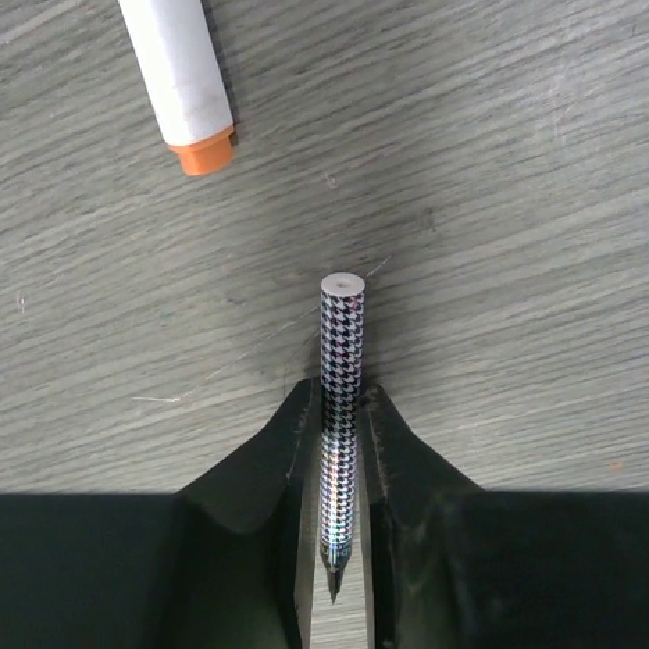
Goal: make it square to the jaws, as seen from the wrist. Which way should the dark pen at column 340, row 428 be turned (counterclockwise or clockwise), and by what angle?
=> Turn it counterclockwise by 2°.
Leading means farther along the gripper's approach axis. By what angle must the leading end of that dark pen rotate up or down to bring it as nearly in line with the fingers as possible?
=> Turn it down by 73°.
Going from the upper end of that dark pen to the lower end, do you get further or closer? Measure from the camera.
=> Further.
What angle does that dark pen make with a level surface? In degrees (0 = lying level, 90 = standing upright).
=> 2°.
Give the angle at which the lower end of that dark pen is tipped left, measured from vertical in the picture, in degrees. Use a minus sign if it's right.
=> 2
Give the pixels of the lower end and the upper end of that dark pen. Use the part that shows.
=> column 334, row 598 and column 345, row 272
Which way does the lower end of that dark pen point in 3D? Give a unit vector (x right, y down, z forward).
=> (-0.01, 0.83, 0.55)
